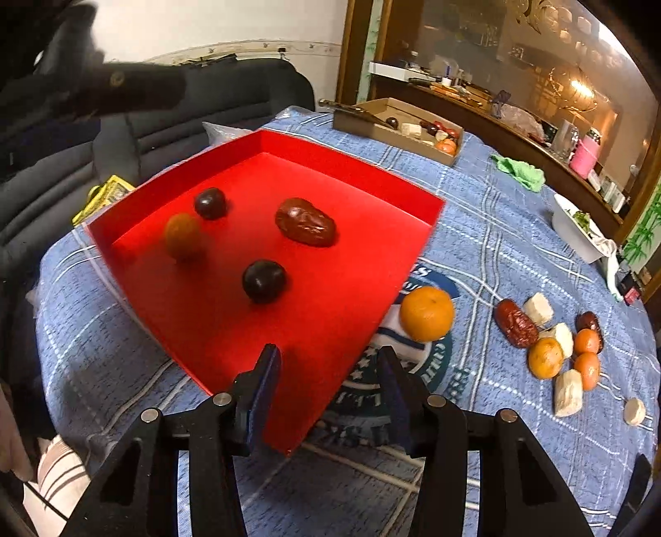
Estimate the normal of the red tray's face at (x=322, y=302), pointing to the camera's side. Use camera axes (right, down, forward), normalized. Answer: [0.13, -0.65, -0.75]
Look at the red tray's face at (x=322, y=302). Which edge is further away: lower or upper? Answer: The upper edge
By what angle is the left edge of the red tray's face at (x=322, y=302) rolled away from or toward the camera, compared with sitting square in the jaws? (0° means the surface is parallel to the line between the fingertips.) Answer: 7 deg toward the camera
